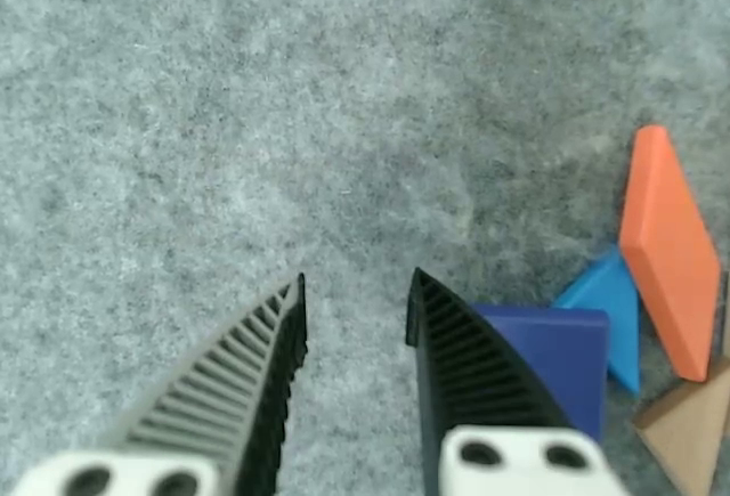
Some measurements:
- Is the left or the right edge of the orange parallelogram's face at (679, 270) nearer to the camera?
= the left edge
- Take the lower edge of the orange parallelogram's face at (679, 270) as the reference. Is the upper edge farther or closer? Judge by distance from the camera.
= closer
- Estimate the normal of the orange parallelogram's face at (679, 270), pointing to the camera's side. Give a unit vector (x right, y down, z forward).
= x=0.46, y=0.09, z=-0.89
